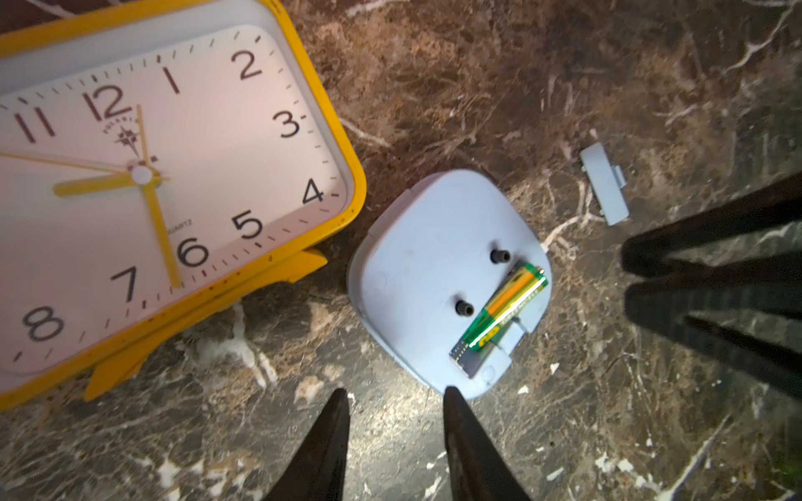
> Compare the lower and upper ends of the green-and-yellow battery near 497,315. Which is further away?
upper
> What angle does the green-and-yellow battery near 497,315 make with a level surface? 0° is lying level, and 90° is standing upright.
9°
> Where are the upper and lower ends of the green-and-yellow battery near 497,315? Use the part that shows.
538,266 and 456,363
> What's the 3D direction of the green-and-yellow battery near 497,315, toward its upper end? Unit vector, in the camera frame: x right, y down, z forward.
x=0.69, y=-0.72, z=0.07
